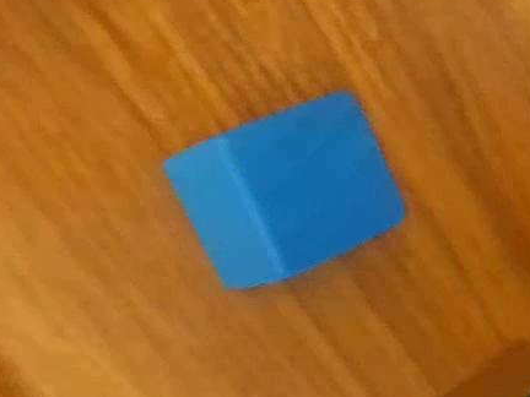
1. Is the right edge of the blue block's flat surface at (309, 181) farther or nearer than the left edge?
farther
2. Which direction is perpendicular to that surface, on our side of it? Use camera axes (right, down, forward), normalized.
(0.40, -0.14, -0.90)
